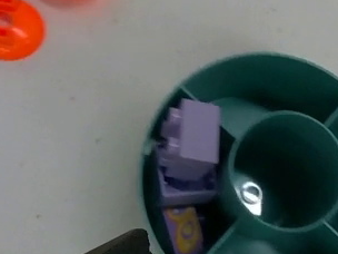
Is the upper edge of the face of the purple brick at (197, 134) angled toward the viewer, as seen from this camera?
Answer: No.
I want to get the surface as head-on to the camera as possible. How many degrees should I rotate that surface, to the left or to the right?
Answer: Turn it 13 degrees left.
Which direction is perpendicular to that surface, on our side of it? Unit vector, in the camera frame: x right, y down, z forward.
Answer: (0.16, -0.29, -0.94)
